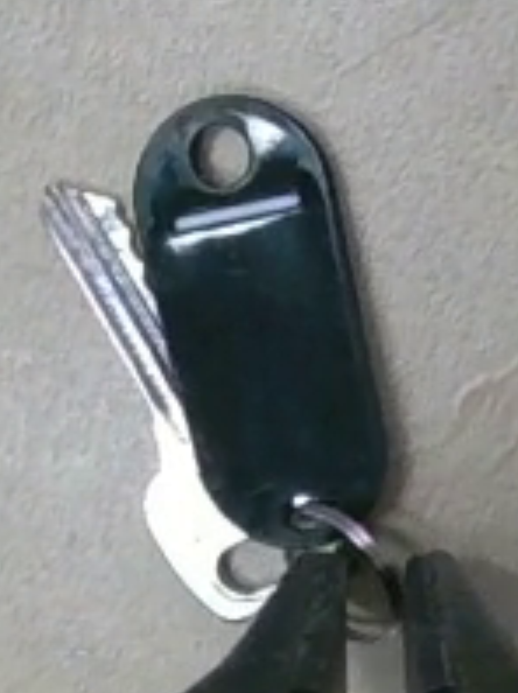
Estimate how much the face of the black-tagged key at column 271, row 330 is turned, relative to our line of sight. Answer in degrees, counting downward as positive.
11
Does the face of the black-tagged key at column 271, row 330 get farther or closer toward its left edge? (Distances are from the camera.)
farther
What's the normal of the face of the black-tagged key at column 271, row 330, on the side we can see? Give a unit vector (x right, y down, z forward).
(-0.34, 0.19, -0.92)
